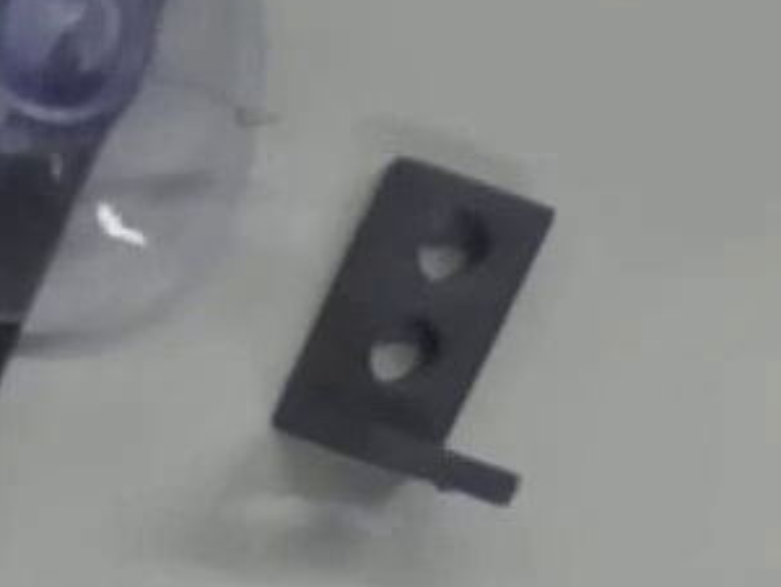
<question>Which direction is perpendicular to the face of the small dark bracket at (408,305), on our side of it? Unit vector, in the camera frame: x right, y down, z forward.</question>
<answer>x=0.37, y=0.04, z=-0.93</answer>
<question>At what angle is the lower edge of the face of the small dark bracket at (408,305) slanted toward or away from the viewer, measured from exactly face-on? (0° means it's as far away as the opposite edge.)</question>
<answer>3 degrees away from the viewer</answer>
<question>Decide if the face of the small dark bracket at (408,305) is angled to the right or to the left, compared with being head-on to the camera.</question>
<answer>To the right</answer>
